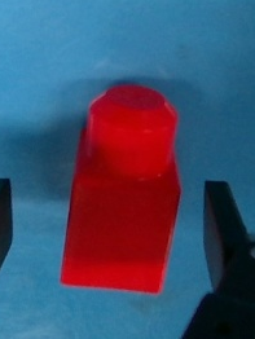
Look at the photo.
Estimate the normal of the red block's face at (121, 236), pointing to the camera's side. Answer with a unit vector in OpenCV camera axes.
(0.00, 0.48, -0.88)

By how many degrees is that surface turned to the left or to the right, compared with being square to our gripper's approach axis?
Right by 1°

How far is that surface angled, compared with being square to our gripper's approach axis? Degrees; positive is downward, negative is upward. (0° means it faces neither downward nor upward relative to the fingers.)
8

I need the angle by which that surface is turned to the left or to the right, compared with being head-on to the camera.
Left by 1°

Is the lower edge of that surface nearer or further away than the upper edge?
Further away

